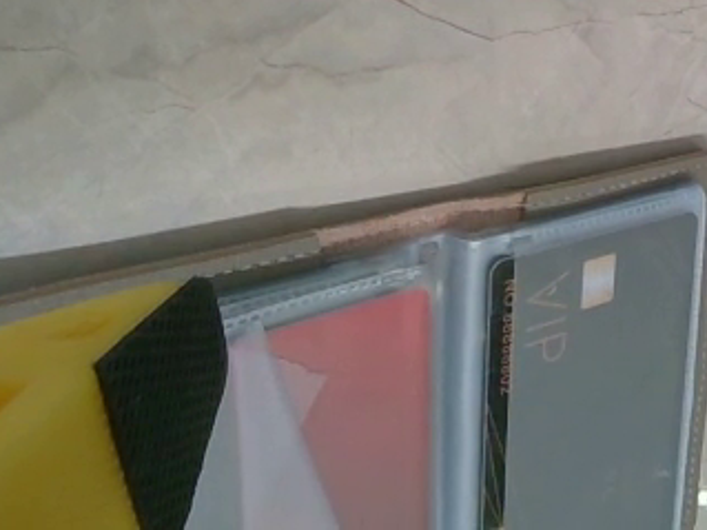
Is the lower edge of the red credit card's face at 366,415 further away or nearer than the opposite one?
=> Further away
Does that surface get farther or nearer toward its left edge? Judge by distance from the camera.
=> Nearer
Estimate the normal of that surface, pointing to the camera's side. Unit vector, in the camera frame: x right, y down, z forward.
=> (0.35, 0.44, -0.83)
